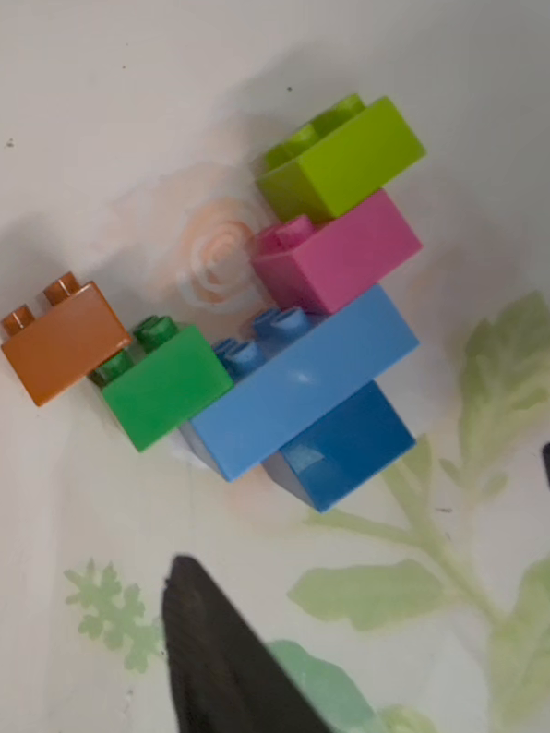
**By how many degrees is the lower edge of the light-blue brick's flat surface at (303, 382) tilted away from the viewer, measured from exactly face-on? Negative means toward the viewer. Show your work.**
Normal (right, down, forward): x=0.40, y=0.12, z=-0.91
Result: 8

